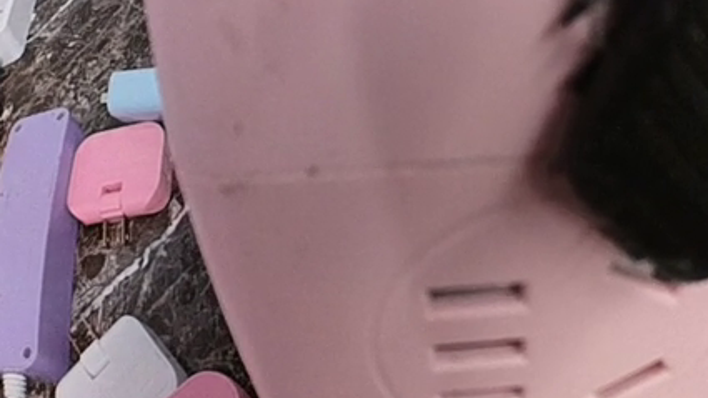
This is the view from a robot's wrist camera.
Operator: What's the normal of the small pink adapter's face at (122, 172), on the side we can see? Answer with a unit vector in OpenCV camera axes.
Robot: (-0.15, -0.45, -0.88)
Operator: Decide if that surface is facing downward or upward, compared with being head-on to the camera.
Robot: up
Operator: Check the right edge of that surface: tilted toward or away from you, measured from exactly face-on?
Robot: toward
